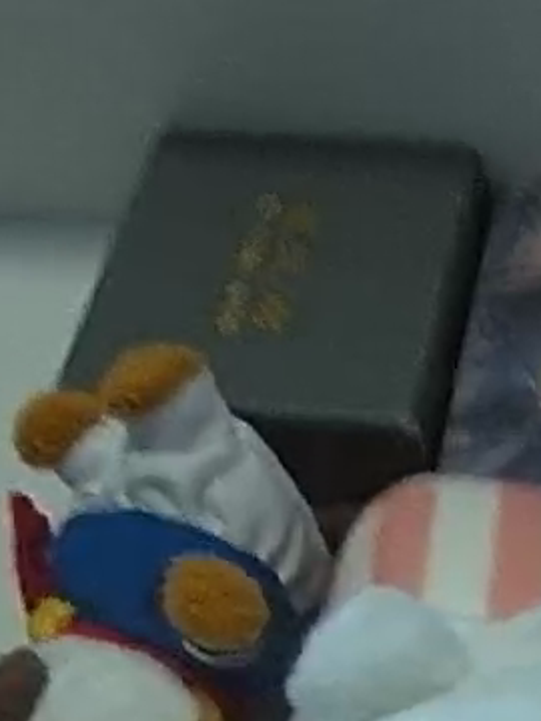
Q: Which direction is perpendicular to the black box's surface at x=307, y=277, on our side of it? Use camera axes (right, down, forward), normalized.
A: (-0.20, -0.61, -0.76)
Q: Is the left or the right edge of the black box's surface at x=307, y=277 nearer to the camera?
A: Right.
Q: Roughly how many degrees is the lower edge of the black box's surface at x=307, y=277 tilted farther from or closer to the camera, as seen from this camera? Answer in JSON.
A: {"direction": "closer", "degrees": 42}
